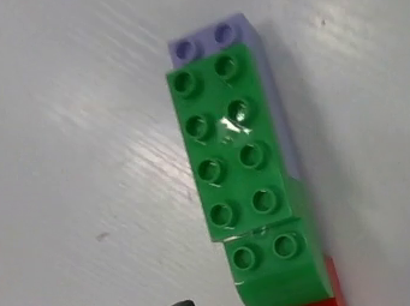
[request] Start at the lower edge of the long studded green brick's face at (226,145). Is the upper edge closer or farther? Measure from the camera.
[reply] farther
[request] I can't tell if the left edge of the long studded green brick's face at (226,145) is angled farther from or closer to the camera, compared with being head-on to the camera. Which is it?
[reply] farther from the camera
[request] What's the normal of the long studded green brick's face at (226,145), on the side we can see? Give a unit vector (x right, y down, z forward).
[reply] x=-0.38, y=-0.15, z=-0.91
